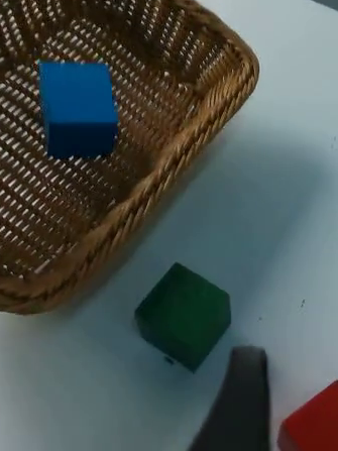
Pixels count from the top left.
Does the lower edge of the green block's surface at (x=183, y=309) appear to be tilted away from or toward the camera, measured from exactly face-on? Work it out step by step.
Normal (right, down, forward): x=-0.12, y=-0.51, z=-0.85
Result: toward the camera
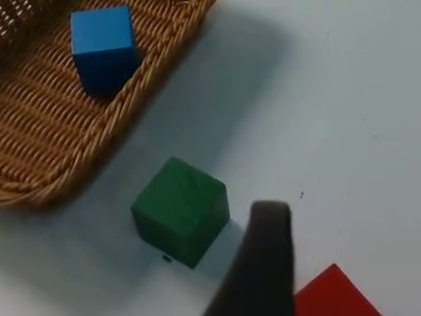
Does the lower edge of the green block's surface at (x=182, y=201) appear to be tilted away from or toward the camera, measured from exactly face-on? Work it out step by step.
Normal (right, down, forward): x=-0.08, y=-0.53, z=-0.84
Result: toward the camera
